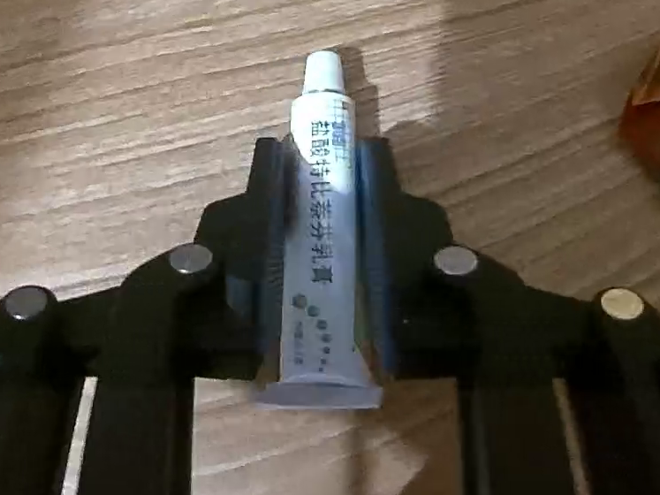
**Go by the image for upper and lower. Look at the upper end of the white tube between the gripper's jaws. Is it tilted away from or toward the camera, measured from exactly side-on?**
Away from the camera

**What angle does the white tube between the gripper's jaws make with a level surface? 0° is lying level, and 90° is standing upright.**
13 deg

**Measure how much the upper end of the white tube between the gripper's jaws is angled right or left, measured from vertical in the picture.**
Right by 1 deg

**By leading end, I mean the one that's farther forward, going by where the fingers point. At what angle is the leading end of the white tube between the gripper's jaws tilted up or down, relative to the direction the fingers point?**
Up by 25 deg

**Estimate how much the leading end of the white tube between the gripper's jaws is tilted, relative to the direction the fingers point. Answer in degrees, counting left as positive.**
-1

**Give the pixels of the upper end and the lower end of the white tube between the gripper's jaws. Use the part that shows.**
(x=325, y=50) and (x=318, y=408)

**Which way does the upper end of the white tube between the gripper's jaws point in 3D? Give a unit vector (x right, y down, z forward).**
[0.01, -0.90, 0.43]

